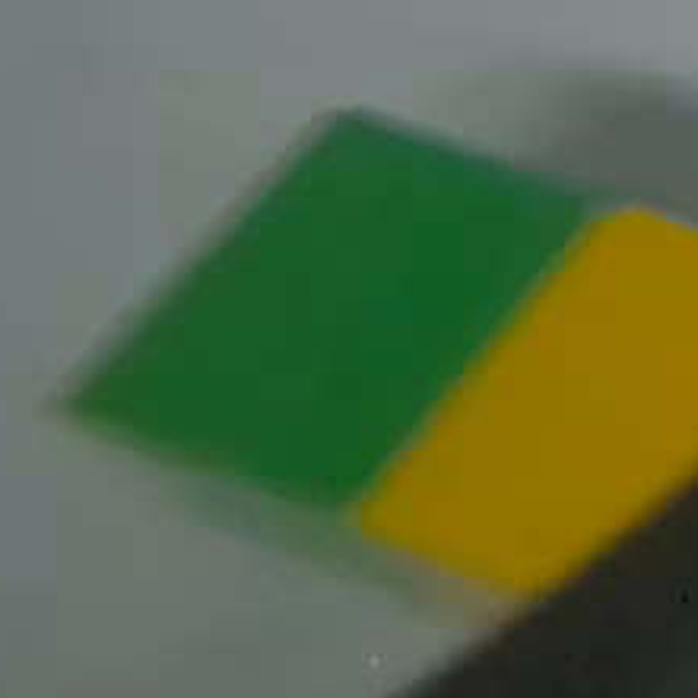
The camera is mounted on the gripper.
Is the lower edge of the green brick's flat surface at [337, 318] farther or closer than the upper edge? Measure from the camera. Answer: Closer.
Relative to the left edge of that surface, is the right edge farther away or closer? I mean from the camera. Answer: Closer.
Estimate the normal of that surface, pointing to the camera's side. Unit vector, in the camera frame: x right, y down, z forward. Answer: [-0.42, -0.43, -0.80]
